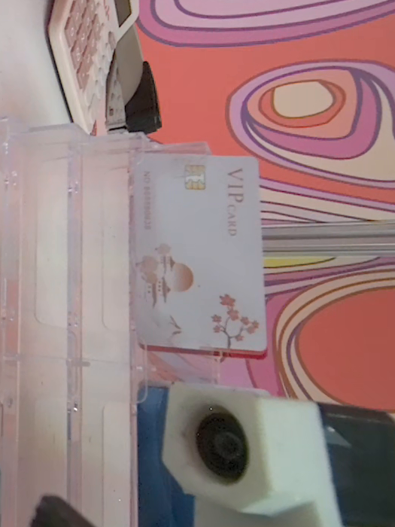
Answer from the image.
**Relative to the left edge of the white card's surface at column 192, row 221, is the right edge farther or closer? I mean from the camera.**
farther

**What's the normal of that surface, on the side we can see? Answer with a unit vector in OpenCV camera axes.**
x=0.56, y=0.00, z=-0.83

